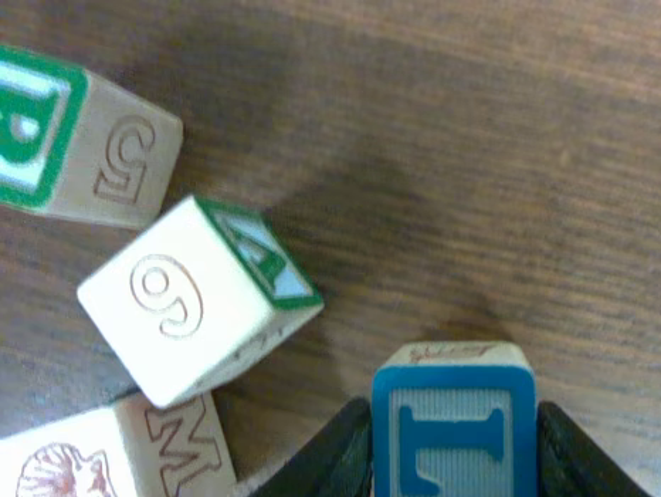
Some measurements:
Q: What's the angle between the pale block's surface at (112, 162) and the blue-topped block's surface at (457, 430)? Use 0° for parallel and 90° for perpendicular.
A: 87°
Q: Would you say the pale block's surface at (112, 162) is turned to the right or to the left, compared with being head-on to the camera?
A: to the right
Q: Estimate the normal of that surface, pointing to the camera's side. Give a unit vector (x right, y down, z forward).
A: x=0.88, y=0.32, z=-0.35
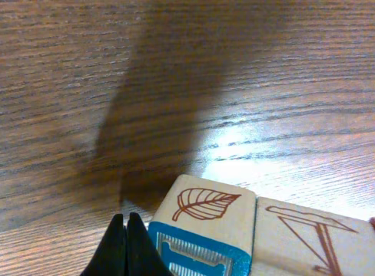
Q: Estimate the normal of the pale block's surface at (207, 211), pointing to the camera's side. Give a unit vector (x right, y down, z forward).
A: x=0.11, y=-0.87, z=-0.49
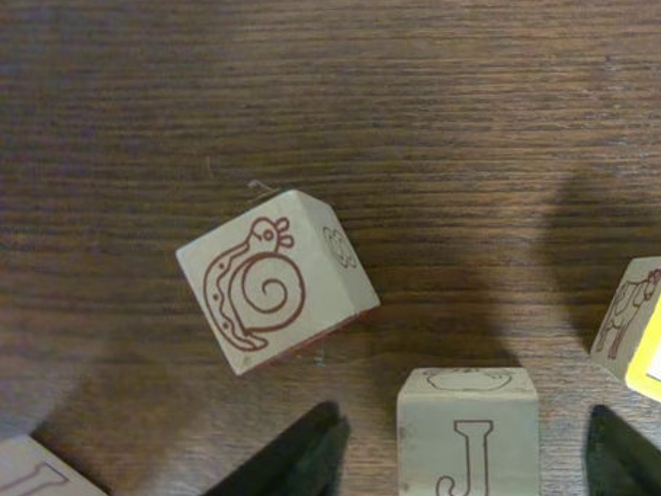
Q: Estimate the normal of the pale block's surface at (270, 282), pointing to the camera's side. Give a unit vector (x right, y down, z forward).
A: x=-0.31, y=-0.05, z=-0.95
